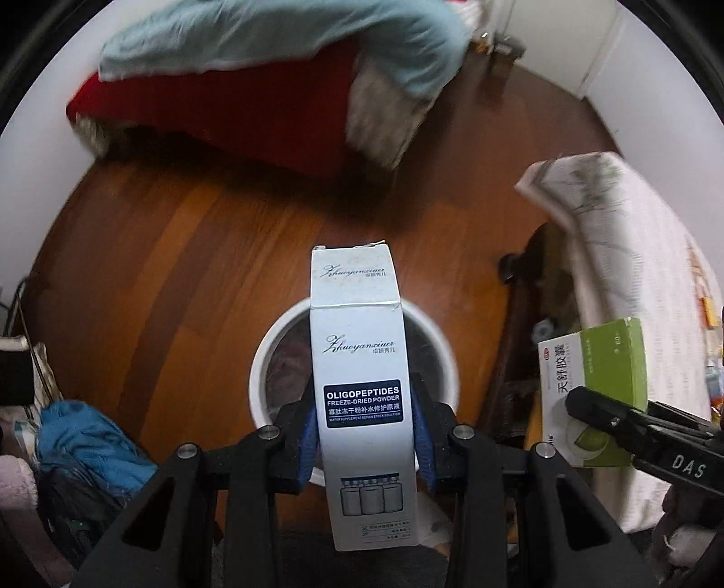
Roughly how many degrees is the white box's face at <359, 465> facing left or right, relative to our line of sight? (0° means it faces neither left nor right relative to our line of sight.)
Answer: 2° right
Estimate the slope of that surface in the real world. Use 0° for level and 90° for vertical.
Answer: 7°
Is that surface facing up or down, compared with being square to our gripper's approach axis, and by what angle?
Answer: 26° up
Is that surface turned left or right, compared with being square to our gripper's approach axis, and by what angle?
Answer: 2° right
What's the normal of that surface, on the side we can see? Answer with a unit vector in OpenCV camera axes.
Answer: [0.04, -0.24, -0.97]
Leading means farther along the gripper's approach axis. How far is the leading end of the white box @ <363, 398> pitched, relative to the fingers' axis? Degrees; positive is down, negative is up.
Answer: -63
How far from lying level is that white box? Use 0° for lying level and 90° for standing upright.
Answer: 7°
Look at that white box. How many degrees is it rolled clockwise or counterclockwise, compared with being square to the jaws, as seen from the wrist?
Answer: 5° counterclockwise
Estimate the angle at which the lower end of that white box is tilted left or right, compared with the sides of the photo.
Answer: 4° right
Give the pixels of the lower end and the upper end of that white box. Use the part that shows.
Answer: <375, 549> and <352, 244>
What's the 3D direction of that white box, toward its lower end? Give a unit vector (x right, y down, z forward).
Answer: [0.07, 0.97, -0.25]
